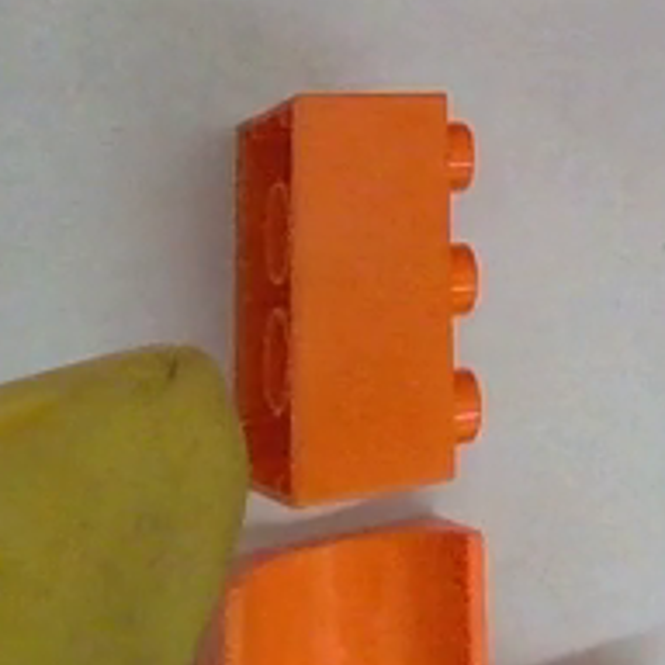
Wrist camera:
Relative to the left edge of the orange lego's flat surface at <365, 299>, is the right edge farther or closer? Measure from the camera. farther
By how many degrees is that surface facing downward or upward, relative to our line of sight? 0 degrees
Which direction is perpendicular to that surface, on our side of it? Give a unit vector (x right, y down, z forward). (0.23, 0.03, -0.97)
